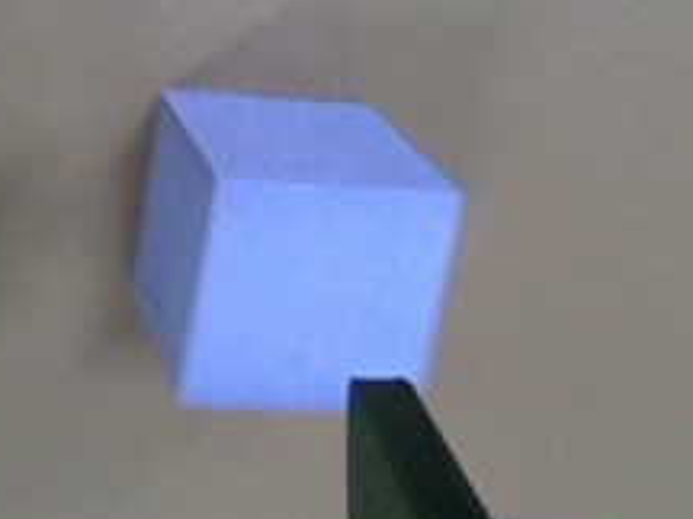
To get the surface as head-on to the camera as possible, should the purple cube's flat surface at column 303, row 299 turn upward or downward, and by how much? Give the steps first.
Normal (right, down, forward): (0.32, 0.44, -0.84)
Result: Turn it 29 degrees upward.
